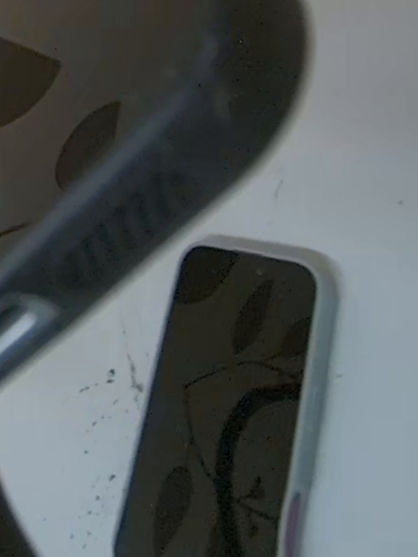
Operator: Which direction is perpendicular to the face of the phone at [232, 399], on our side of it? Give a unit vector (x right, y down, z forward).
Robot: (-0.53, -0.35, -0.77)
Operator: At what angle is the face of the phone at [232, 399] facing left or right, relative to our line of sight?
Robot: 32 degrees left
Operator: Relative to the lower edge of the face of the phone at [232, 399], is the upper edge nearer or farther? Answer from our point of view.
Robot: farther
